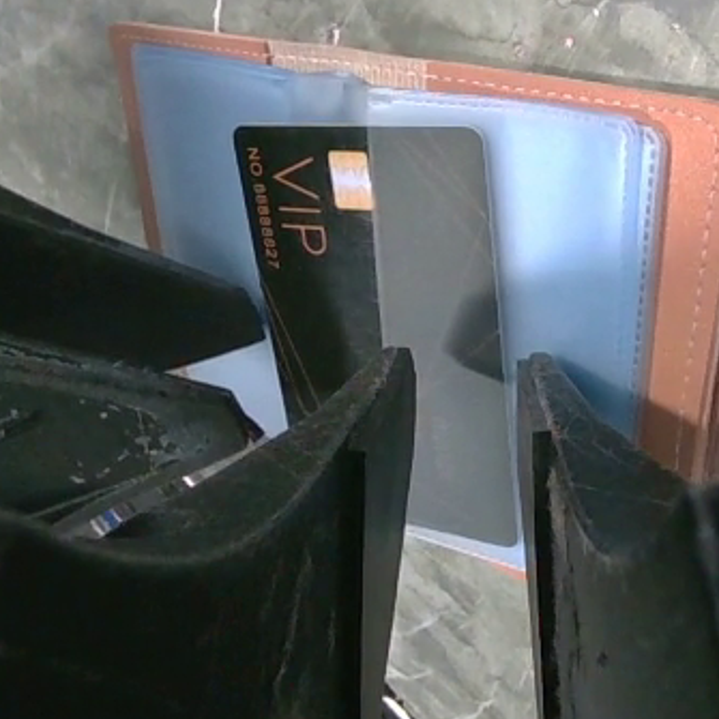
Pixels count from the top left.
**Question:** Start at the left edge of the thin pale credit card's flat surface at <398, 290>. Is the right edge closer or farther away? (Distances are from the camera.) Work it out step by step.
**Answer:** Normal (right, down, forward): [-0.62, 0.41, -0.67]
Result: closer

